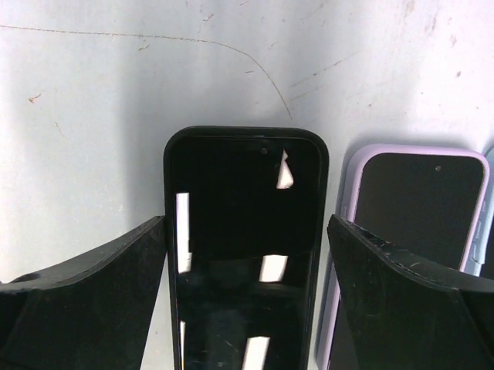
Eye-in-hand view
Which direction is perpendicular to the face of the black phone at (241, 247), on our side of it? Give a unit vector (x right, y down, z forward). (0.10, 0.25, -0.96)
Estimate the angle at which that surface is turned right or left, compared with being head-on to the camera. 5 deg right.
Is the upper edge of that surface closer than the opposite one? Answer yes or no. Yes.
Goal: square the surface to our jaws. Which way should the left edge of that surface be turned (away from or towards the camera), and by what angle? Turn it 7 deg away from the camera.
